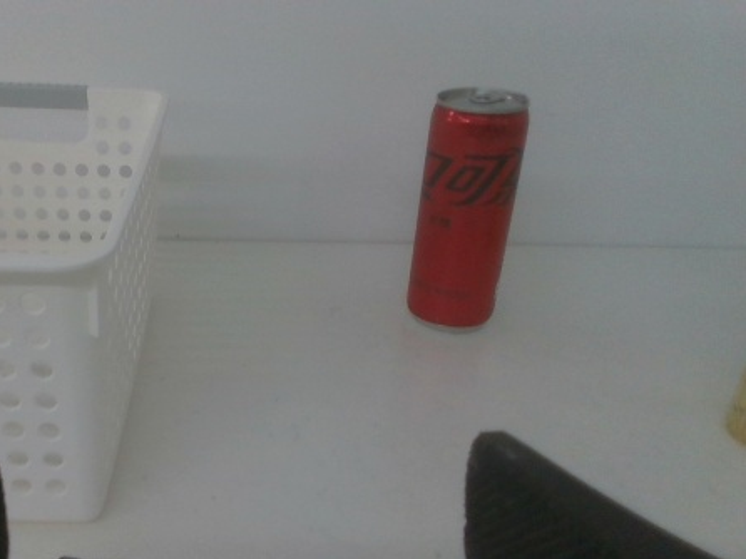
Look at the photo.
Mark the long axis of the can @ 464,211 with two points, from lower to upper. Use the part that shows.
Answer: 444,326 and 486,89
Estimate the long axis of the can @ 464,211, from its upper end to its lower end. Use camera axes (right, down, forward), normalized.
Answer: x=-0.09, y=0.85, z=0.52
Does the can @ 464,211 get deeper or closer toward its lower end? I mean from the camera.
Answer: Deeper.
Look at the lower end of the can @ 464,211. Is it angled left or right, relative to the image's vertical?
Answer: Left.
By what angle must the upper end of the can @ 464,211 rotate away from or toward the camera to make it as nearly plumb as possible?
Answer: Turn it away from the camera by 4 degrees.
